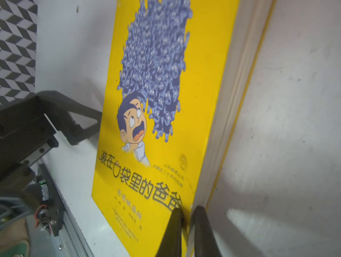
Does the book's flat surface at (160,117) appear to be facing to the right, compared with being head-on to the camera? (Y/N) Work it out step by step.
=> Normal (right, down, forward): [-0.67, -0.01, -0.74]
Result: N
